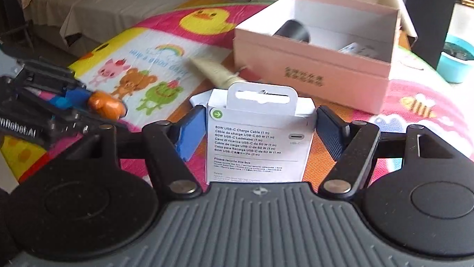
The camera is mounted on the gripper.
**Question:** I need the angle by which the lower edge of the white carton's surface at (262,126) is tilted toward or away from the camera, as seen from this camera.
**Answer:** 21° away

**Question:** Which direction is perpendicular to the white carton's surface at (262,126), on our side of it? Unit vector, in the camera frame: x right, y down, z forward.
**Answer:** x=-0.11, y=0.38, z=-0.92

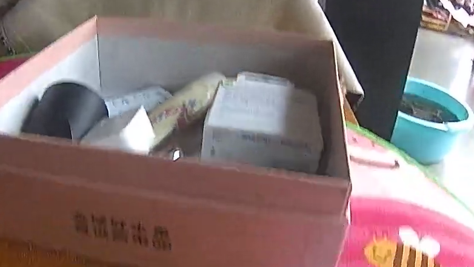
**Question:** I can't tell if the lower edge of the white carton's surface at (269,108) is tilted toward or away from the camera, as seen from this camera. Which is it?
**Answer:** toward

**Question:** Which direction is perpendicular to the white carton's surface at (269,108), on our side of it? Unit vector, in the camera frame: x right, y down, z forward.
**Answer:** x=0.10, y=-0.85, z=-0.52

